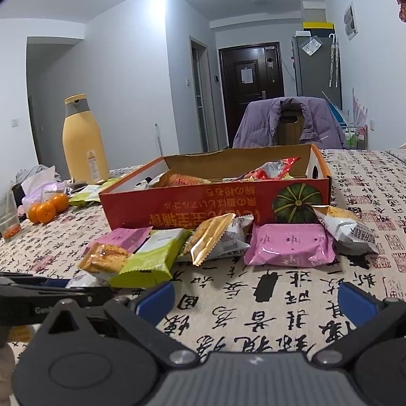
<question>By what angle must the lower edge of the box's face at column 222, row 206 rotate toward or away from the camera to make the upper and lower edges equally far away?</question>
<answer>turn it 28 degrees toward the camera</answer>
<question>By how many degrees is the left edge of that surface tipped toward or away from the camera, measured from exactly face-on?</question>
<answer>15 degrees away from the camera</answer>
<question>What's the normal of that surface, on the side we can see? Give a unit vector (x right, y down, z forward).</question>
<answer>[-0.30, 0.45, -0.84]</answer>
